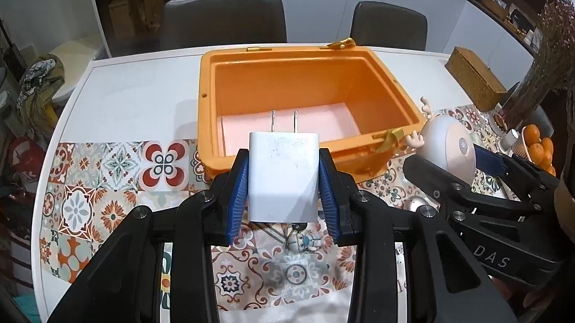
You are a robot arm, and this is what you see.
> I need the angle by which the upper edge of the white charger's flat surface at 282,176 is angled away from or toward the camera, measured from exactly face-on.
2° away
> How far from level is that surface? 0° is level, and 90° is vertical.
23°
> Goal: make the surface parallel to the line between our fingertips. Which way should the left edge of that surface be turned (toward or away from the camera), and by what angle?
Turn it 2° away from the camera
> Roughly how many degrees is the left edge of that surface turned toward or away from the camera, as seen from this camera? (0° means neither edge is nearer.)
3° toward
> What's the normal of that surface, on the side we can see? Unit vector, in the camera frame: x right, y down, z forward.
(0.08, -0.10, -0.99)
